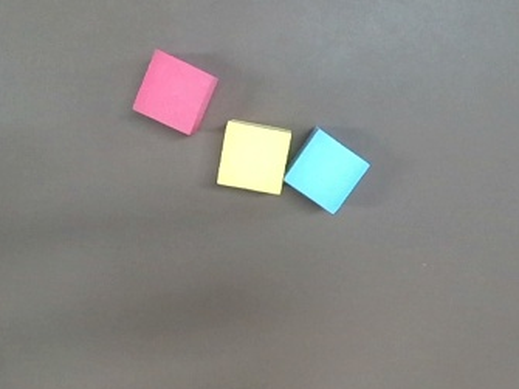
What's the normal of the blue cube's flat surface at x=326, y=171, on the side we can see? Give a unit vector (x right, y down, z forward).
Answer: x=-0.06, y=0.16, z=-0.99
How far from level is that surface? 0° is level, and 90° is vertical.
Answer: 0 degrees
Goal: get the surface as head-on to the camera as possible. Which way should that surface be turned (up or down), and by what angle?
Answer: turn it up by 7 degrees
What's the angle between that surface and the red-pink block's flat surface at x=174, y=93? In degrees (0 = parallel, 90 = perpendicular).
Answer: 0 degrees
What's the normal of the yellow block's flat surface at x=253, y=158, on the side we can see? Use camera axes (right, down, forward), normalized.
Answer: x=-0.06, y=0.16, z=-0.98
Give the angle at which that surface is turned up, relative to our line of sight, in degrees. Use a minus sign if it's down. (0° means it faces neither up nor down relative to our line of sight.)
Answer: -6
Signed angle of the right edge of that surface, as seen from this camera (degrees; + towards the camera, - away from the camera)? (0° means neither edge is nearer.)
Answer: 4
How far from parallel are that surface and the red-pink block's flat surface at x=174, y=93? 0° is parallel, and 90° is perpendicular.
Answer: 1 degree
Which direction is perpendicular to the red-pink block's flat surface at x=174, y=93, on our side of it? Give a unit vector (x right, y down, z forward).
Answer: x=-0.05, y=0.16, z=-0.99
